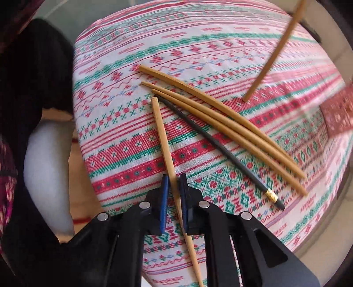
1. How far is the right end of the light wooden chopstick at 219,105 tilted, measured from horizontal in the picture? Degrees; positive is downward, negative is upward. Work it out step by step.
Ends: right 289,158; left 138,67
Result: 31
